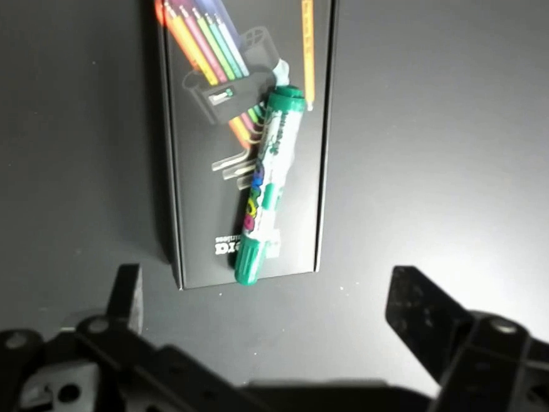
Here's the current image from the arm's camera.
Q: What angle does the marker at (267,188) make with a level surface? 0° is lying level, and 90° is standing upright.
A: 2°.
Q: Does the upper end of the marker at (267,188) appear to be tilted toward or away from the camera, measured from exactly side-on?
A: Toward the camera.
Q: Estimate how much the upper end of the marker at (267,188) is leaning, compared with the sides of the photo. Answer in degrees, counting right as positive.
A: 13
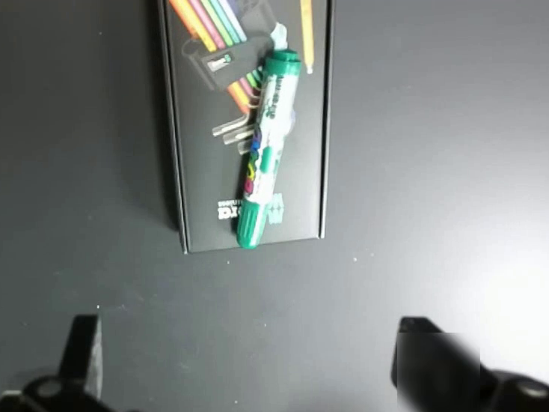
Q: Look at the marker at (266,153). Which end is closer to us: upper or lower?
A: The upper end.
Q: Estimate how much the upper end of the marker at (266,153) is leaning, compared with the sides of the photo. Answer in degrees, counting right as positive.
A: 12
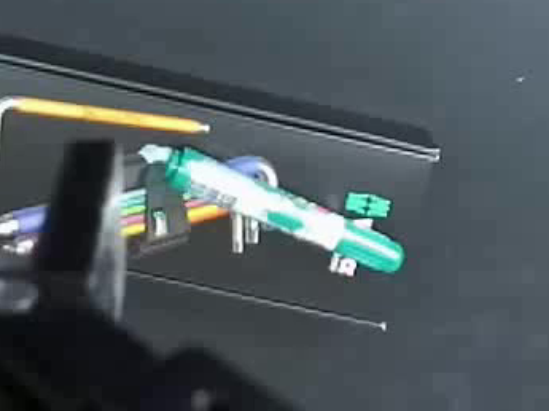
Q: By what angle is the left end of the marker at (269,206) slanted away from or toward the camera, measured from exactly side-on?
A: Toward the camera by 12°.
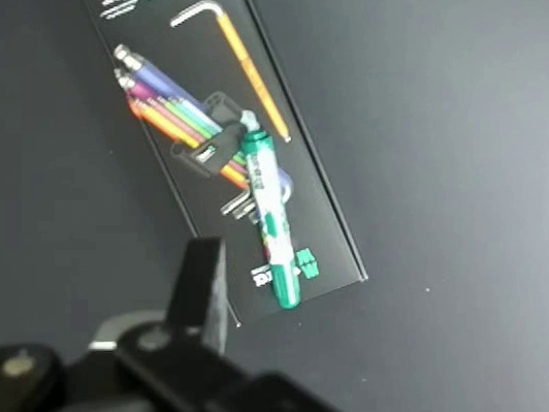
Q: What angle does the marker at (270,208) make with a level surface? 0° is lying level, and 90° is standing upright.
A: 1°.
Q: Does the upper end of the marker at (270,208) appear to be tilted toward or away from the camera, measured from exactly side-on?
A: Toward the camera.
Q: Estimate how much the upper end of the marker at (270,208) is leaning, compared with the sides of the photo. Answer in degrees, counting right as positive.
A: -12
